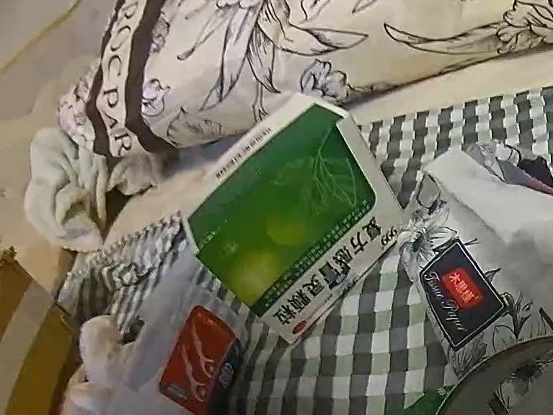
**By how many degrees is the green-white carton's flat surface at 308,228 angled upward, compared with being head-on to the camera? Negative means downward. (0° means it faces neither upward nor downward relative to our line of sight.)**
-21

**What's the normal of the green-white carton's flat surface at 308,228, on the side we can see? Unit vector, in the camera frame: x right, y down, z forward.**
x=0.28, y=0.30, z=-0.91

